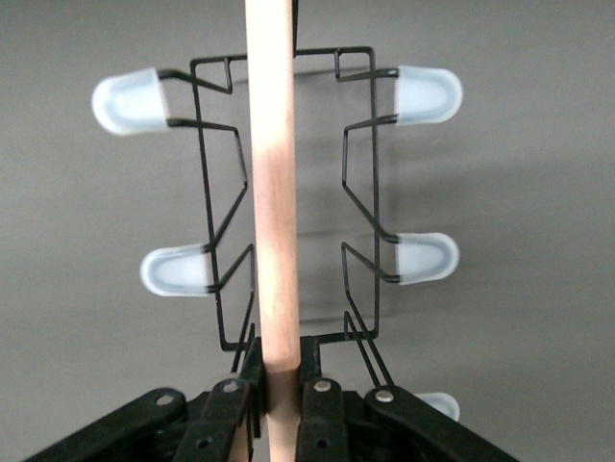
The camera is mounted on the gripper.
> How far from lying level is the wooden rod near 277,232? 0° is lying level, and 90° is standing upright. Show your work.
Ends: upper 269,0; lower 286,461
Axis, lower to upper (right, down, forward): [-0.02, -0.97, -0.22]
Up: [-0.09, 0.25, -0.96]
Result: 1 deg.
